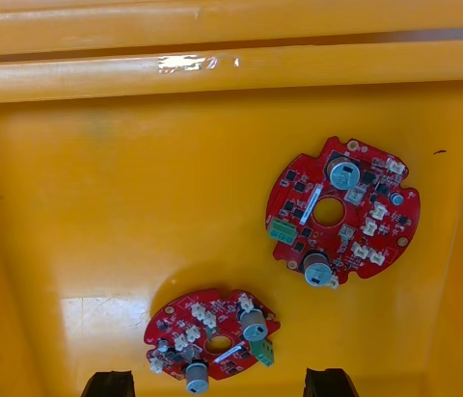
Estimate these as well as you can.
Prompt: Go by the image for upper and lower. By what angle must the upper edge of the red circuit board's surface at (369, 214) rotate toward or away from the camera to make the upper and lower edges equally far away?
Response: Turn it away from the camera by 21°.

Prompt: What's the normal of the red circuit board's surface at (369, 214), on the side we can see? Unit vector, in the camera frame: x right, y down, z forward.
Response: x=-0.12, y=0.31, z=-0.94

